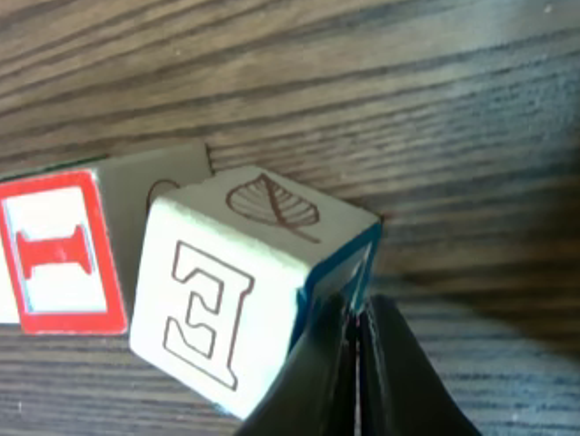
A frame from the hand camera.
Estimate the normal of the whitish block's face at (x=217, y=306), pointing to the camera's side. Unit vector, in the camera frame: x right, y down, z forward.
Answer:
(-0.51, 0.21, -0.83)
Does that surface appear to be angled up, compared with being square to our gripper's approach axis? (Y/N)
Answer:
Y
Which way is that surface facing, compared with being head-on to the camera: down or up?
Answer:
Down
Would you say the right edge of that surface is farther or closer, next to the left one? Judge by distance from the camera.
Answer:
Closer
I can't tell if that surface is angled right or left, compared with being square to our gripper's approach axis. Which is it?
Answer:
Left
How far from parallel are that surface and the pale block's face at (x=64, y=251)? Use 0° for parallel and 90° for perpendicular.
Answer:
3 degrees
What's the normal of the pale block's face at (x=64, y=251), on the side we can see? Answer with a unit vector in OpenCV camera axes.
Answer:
(-0.51, 0.26, -0.82)
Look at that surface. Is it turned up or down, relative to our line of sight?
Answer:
Down
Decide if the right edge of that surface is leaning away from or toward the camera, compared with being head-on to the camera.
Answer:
Toward the camera
